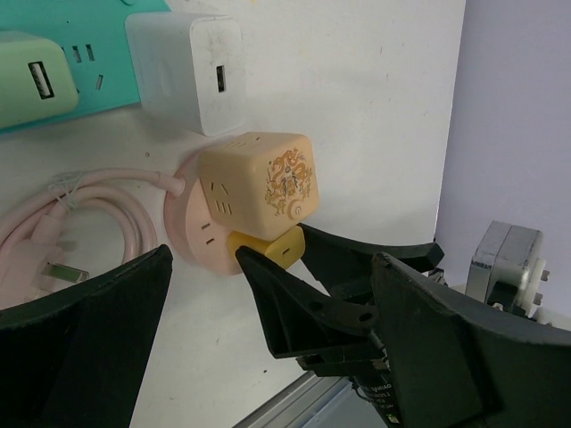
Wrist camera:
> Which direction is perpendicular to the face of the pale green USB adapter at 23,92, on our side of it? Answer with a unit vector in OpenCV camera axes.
(0.80, 0.31, -0.52)
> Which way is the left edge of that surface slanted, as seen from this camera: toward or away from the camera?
toward the camera
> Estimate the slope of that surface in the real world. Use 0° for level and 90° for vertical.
11 deg
